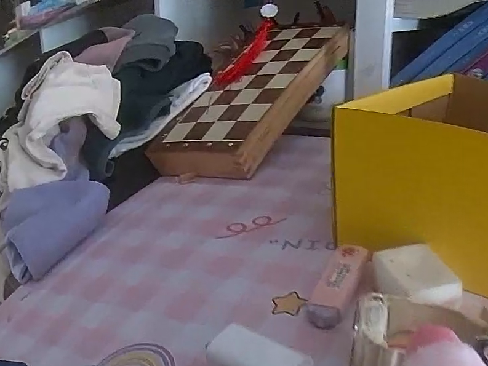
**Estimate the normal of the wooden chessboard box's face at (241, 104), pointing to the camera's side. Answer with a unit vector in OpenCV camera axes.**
(-0.38, -0.67, -0.64)

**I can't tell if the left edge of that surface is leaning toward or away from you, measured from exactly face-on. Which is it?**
away

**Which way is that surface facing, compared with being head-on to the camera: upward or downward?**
up

